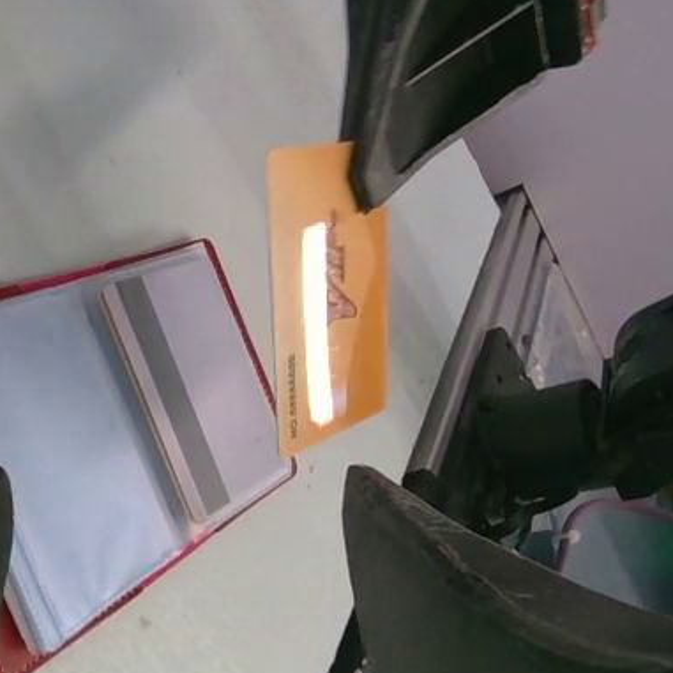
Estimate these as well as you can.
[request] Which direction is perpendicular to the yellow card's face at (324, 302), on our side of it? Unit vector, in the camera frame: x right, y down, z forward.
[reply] x=0.80, y=0.12, z=-0.59
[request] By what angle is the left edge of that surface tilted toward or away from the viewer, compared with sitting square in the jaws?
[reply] Toward the viewer by 42 degrees.
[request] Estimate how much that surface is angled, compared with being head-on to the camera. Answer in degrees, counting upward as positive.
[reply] -8
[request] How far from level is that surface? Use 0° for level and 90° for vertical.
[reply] 24 degrees.
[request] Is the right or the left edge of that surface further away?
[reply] The right edge.
